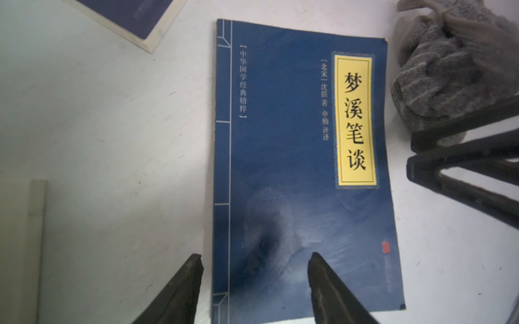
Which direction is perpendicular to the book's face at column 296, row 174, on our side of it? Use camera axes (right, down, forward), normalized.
[0.21, -0.06, -0.98]
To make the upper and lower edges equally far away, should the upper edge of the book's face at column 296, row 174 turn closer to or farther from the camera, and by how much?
0°
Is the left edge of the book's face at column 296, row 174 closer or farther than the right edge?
closer
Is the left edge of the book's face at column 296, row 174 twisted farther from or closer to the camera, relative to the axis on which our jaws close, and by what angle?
closer by 12°
